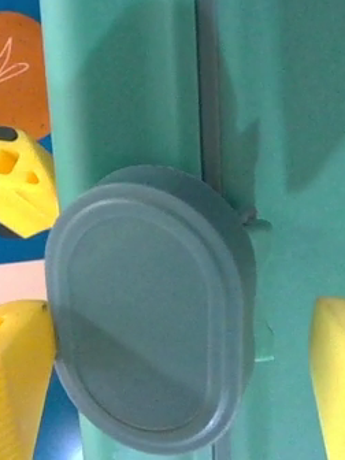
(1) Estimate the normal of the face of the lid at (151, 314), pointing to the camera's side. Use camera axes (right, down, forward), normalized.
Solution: (-0.27, 0.41, -0.87)
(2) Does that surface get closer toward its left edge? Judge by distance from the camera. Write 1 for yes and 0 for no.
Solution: 0
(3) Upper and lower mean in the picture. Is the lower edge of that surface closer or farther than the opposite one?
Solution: Farther
